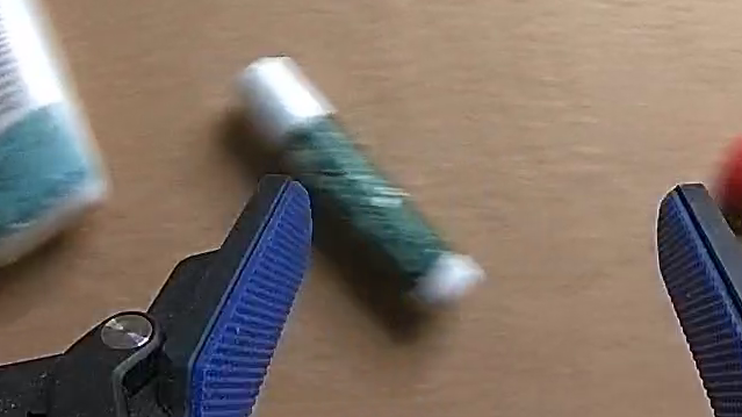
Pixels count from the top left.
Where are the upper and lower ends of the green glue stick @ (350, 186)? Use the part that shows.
(244, 69) and (462, 297)
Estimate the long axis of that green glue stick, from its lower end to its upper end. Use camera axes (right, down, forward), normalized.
[-0.69, -0.72, 0.03]
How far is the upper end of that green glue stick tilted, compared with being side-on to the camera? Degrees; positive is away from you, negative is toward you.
4
